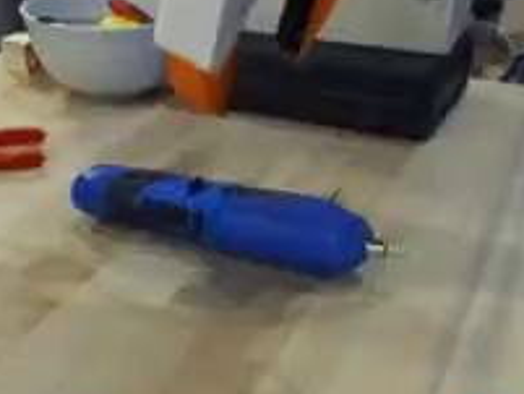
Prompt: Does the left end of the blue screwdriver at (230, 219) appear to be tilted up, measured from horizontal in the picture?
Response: Yes.

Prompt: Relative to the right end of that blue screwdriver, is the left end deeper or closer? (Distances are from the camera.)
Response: Deeper.

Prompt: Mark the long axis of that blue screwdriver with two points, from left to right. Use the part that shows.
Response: (72, 183) and (383, 254)

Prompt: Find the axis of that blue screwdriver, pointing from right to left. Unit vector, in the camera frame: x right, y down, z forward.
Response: (-0.88, -0.19, 0.43)

